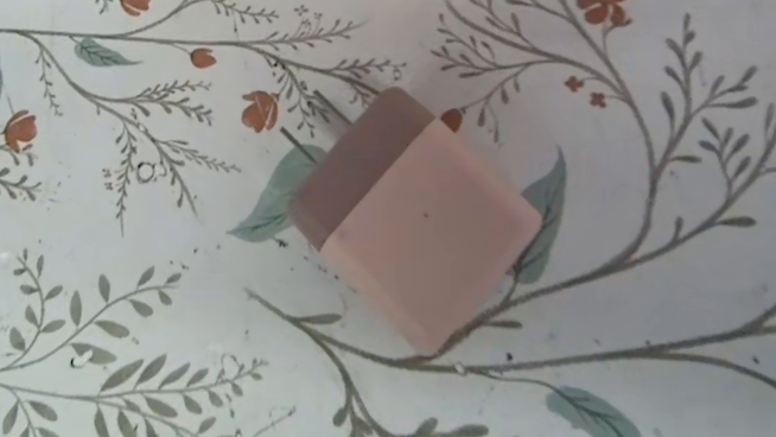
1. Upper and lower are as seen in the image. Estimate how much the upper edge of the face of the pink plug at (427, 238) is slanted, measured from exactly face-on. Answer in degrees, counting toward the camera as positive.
-5
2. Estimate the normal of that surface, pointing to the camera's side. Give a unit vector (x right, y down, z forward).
[-0.02, -0.11, -0.99]
